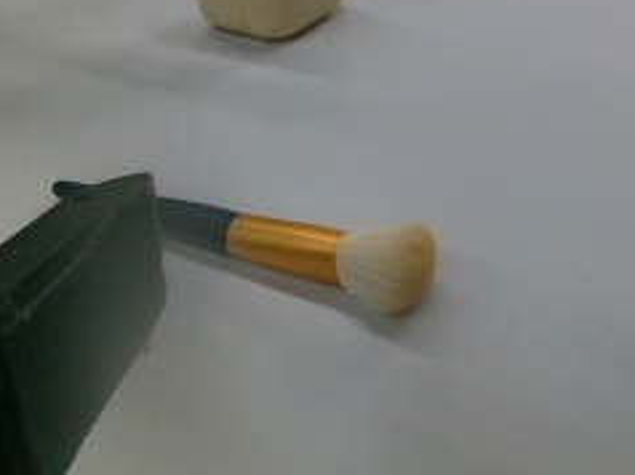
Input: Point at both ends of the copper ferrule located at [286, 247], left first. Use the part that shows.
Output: [227, 234] and [344, 260]
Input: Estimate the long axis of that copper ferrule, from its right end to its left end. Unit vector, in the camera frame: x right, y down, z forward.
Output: x=-0.88, y=-0.19, z=0.43
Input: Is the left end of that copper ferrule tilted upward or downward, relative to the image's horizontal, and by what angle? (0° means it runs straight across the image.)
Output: 13 degrees up.
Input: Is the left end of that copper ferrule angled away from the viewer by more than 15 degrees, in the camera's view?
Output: Yes.
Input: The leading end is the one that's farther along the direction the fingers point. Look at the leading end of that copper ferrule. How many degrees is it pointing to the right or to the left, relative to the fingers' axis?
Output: 68 degrees left.
